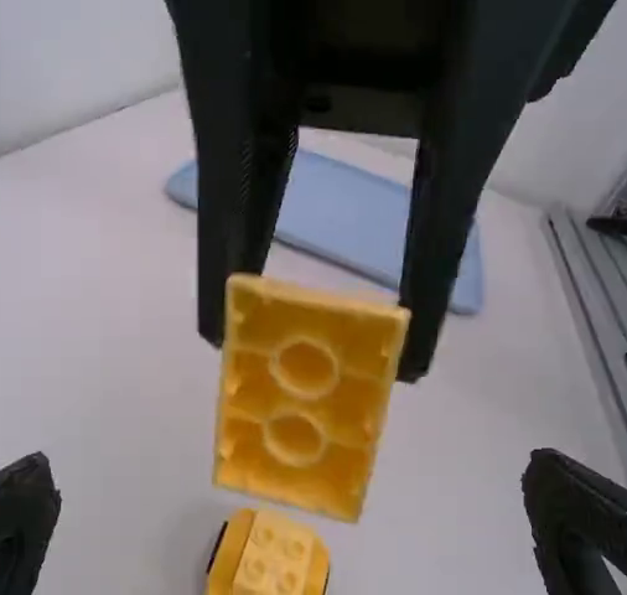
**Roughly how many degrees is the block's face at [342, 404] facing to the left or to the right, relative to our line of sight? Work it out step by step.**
Normal (right, down, forward): x=-0.15, y=0.39, z=-0.91
Result: 7° left.

